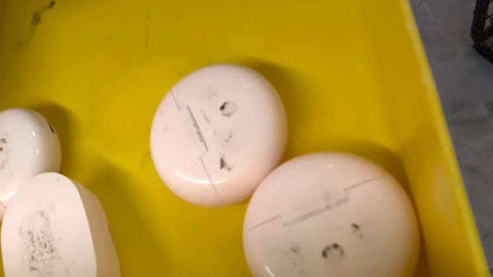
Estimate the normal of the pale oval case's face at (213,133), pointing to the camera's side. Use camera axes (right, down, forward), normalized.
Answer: x=-0.17, y=-0.38, z=-0.91
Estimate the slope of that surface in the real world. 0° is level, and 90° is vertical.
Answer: 8 degrees
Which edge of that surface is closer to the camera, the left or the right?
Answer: right
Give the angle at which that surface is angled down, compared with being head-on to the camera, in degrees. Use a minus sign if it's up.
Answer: -23
